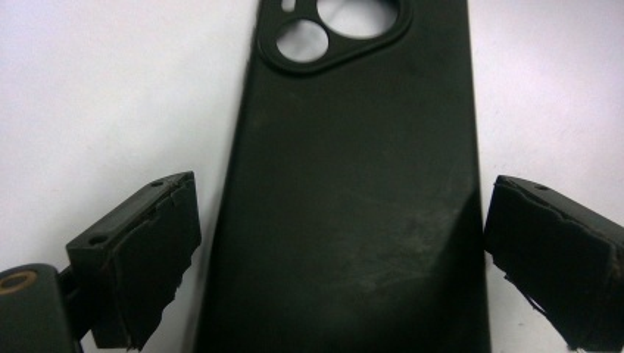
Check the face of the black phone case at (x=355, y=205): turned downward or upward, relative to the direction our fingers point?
Upward.

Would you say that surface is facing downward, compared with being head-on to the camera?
No.

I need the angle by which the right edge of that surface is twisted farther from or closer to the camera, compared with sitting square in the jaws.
Farther from the camera by 1°.

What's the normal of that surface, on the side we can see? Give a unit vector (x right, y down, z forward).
x=0.01, y=-0.25, z=-0.97

